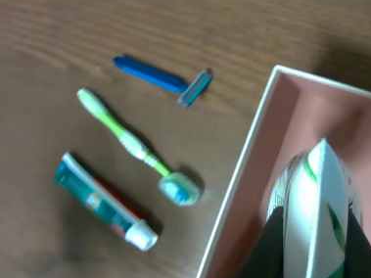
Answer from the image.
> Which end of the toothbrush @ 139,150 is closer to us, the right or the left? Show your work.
Ends: left 77,91; right 194,202
Axis, right to left (right, down, forward): (-0.64, -0.61, 0.47)
Result: right
